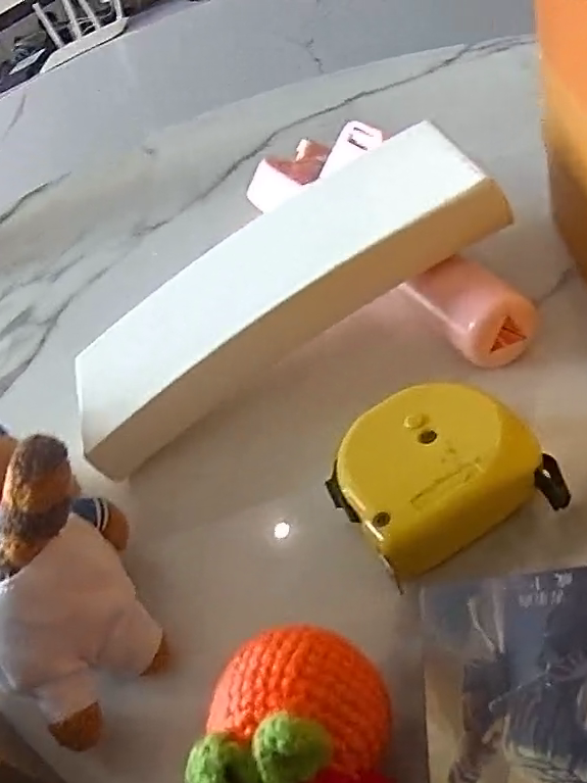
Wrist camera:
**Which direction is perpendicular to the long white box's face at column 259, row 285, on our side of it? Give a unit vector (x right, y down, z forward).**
[-0.51, -0.54, -0.67]

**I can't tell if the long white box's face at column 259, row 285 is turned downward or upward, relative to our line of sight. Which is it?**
upward

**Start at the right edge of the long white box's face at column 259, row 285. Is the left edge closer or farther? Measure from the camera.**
farther

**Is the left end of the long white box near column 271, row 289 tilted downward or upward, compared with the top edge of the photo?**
downward

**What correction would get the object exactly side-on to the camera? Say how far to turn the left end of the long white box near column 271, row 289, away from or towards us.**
turn it towards us by 7°

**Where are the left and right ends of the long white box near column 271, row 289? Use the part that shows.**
column 77, row 446 and column 485, row 160

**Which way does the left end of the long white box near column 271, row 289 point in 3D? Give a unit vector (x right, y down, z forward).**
[-0.81, 0.56, 0.16]

